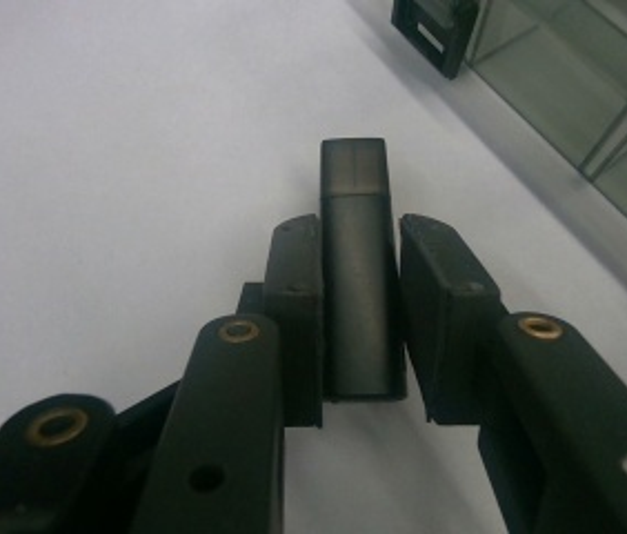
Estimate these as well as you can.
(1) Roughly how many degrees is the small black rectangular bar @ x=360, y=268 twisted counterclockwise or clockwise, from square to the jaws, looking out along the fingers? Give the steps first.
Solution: Ends: upper x=352, y=137; lower x=367, y=400
Axis, lower to upper (right, down, forward): (-0.02, -0.94, 0.35)
Fingers: (0.02, -0.31, 0.95)
Result: 2 degrees CCW
